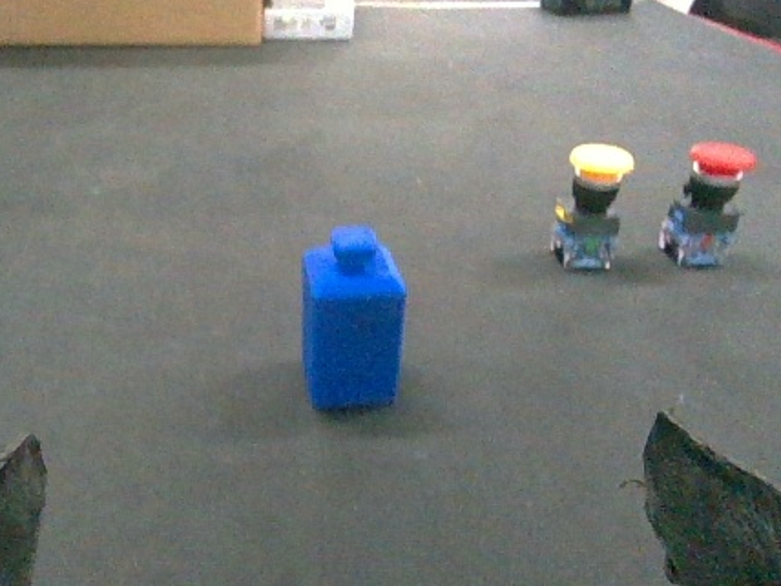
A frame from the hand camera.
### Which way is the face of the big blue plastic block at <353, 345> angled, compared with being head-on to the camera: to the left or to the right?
right

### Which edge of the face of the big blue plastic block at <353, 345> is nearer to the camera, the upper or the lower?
upper

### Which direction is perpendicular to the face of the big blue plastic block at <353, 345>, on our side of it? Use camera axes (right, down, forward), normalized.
[0.21, 0.51, -0.83]

